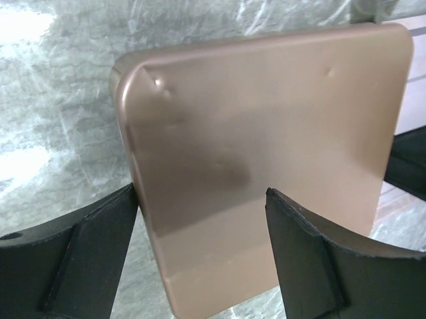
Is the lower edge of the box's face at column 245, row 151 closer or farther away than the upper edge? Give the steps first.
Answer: Normal (right, down, forward): [0.38, 0.38, -0.84]
Result: Farther away.
